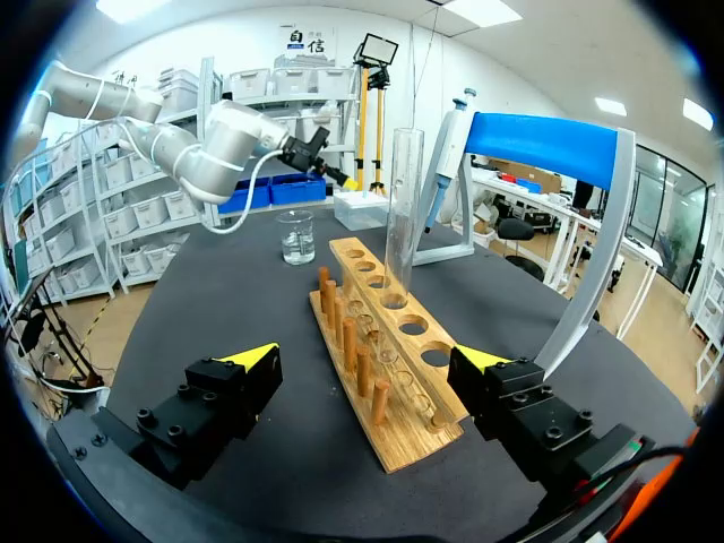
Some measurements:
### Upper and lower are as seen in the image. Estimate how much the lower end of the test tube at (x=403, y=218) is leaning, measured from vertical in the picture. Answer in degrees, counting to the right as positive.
-4

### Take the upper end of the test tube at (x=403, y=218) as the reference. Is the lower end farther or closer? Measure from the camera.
farther

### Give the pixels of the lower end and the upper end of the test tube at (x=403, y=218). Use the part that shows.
(x=395, y=309) and (x=408, y=128)

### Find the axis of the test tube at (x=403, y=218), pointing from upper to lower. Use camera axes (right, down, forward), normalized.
[0.00, 0.84, 0.54]

